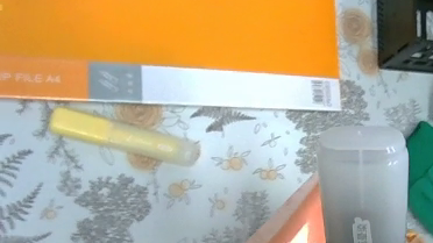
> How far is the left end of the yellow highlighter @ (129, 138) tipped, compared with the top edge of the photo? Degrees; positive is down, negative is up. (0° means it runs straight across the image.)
-15
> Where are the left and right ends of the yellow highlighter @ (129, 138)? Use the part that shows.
(50, 118) and (198, 156)
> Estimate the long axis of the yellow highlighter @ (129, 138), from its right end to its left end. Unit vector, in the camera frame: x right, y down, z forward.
x=-0.96, y=-0.27, z=-0.06
